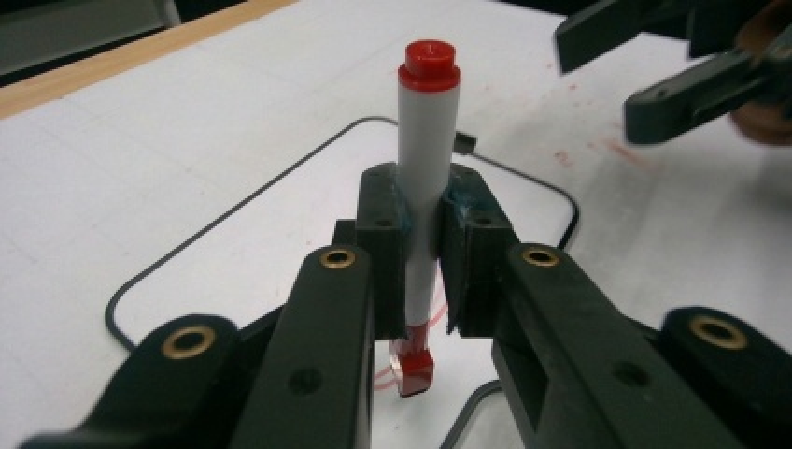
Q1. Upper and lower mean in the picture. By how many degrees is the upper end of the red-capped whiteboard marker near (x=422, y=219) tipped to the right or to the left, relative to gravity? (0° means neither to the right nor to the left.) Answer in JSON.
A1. {"direction": "left", "degrees": 3}

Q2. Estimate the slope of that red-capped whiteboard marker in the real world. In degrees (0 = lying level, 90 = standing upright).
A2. 73 degrees

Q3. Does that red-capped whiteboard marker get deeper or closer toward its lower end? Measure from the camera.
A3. deeper

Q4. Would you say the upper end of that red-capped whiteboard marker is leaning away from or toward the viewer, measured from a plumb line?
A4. away

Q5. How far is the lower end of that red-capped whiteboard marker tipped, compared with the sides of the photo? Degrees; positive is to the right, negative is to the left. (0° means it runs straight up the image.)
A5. -3

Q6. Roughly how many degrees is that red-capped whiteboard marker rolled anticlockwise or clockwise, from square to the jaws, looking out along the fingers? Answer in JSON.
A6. {"direction": "clockwise", "degrees": 1}

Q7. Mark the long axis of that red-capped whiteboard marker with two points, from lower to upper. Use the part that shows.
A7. (x=413, y=396) and (x=430, y=40)

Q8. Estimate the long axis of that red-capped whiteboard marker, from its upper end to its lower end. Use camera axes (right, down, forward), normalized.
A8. [-0.01, 0.87, 0.49]

